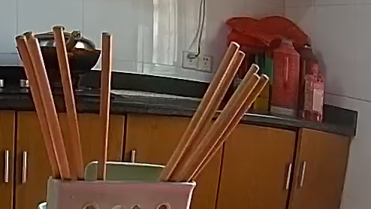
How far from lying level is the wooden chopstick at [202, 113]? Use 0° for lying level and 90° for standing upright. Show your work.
Ends: upper [240, 46]; lower [162, 181]
Axis, lower to upper (right, down, forward): (0.50, -0.85, -0.13)
Up: (0.11, -0.99, -0.04)
Result: 66°
